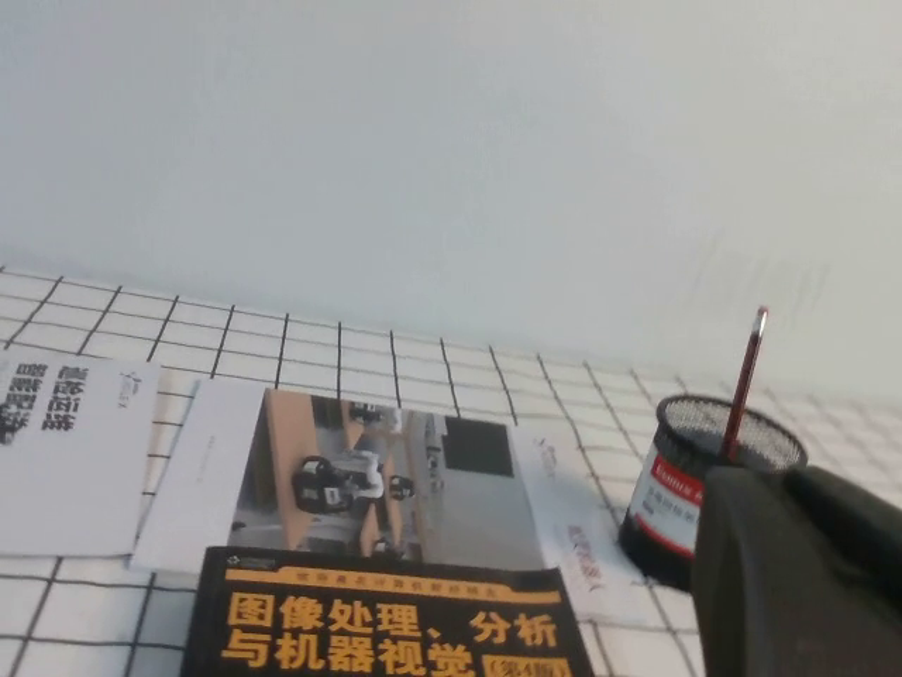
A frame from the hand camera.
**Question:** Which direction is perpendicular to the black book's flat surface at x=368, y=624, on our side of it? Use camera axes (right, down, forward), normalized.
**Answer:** (0.18, -0.88, -0.44)

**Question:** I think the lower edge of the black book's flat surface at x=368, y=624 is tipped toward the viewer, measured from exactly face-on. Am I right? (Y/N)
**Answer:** Y

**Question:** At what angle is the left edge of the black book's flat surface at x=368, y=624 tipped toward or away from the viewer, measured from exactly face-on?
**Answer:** toward the viewer by 10 degrees

